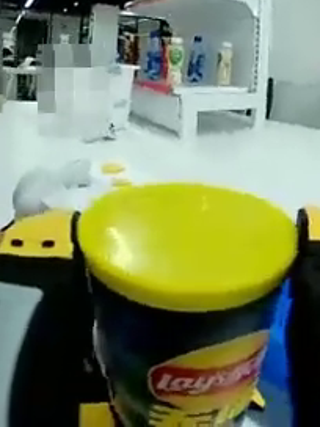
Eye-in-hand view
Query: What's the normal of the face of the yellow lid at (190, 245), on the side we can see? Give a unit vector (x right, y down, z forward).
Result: x=0.03, y=-0.83, z=-0.56
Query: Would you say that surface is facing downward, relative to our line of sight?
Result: no
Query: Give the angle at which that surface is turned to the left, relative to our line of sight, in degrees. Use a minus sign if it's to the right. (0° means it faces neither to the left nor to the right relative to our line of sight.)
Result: -6
